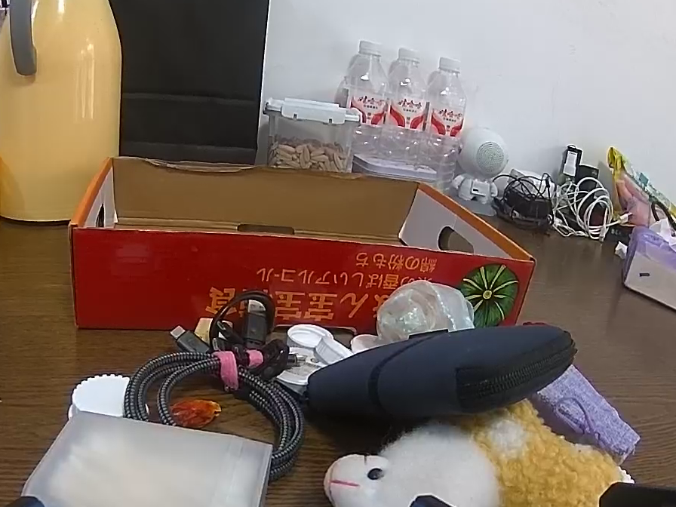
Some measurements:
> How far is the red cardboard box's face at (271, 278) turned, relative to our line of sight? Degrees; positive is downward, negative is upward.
26
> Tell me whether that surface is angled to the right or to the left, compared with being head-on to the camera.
right
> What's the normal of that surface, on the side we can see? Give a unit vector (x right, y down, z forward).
(0.26, 0.40, -0.88)
